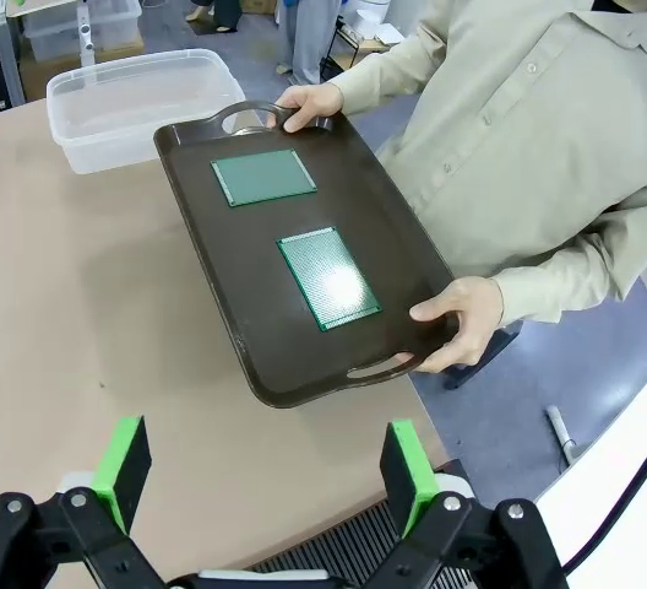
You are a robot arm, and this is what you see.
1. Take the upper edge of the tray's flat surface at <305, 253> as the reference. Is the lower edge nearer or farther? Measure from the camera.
Nearer
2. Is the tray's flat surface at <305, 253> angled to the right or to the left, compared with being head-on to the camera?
Right
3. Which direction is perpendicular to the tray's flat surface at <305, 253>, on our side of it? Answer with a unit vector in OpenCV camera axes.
[0.28, -0.47, -0.84]
